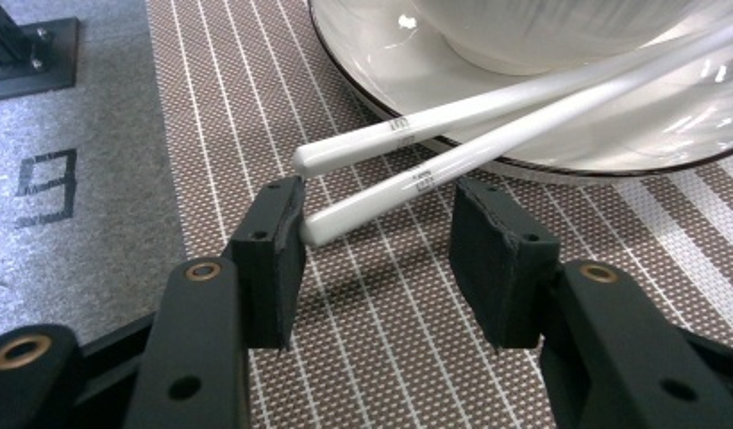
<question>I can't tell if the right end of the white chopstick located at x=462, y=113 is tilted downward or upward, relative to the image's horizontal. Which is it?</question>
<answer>Up.</answer>
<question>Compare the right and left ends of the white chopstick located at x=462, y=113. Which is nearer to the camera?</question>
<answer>The left end.</answer>
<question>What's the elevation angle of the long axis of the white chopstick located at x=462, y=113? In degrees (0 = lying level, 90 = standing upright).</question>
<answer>0 degrees.</answer>
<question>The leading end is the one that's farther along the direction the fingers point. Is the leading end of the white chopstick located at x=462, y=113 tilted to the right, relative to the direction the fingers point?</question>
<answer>Yes.</answer>
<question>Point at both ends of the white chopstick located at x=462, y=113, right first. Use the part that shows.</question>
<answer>x=695, y=42 and x=293, y=165</answer>
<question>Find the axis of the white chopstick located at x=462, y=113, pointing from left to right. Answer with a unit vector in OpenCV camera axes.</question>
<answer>(0.92, -0.32, 0.22)</answer>
